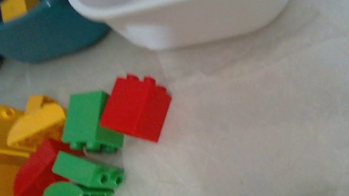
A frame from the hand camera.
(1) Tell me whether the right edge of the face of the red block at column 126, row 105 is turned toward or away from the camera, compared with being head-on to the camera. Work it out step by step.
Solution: Normal (right, down, forward): [-0.43, -0.34, -0.83]
Result: Toward.
